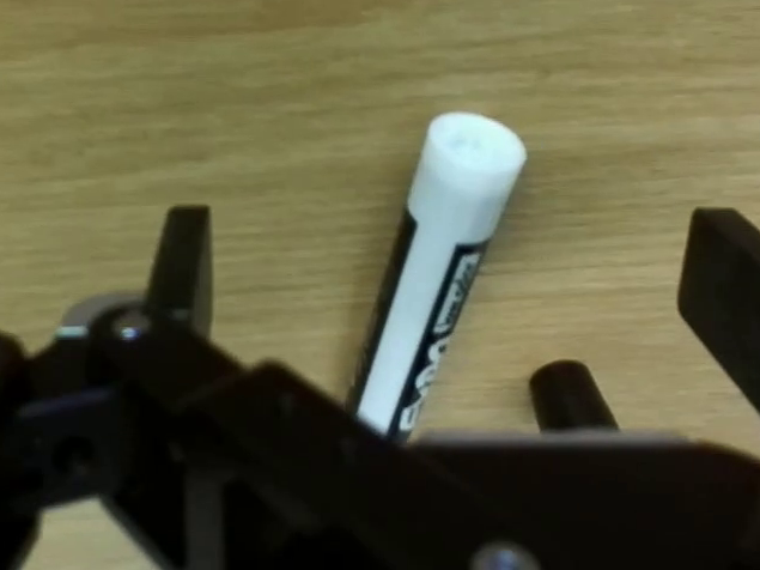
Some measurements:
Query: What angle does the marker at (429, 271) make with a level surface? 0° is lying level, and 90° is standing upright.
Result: 2 degrees
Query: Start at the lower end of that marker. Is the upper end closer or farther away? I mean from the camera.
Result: closer
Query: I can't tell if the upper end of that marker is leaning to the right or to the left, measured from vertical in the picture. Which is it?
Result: right
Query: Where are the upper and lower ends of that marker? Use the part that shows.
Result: (484, 116) and (373, 431)
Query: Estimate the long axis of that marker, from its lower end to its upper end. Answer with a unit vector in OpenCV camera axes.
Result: [0.25, -0.75, -0.62]
